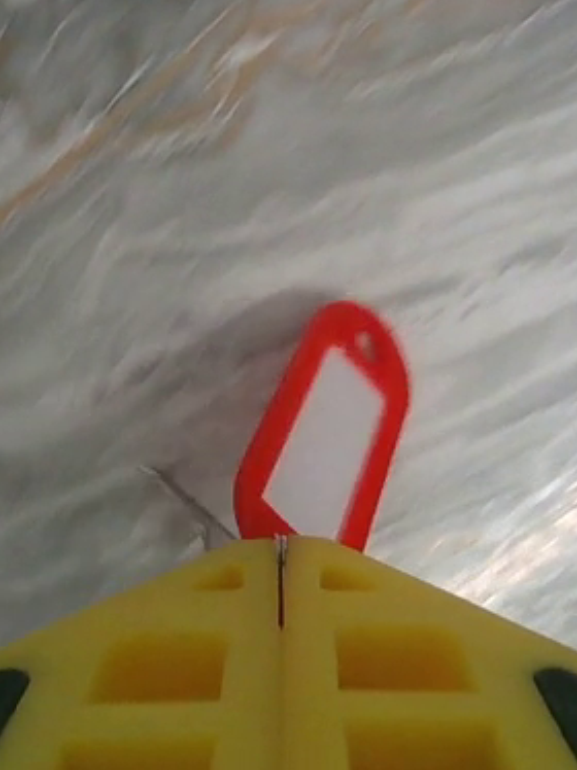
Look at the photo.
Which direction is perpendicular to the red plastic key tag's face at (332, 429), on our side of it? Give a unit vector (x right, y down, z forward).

x=0.49, y=-0.09, z=-0.87

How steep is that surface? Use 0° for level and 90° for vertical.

24 degrees

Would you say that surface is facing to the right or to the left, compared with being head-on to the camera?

right

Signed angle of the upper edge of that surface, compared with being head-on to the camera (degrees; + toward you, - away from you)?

-3

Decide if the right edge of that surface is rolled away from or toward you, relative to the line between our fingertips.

away

